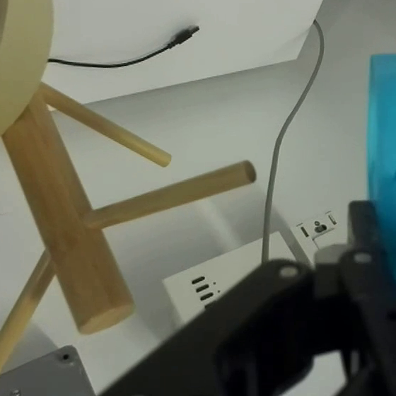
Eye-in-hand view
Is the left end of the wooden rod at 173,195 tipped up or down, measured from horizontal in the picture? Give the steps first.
Ends: left 85,224; right 254,170
Result: Down.
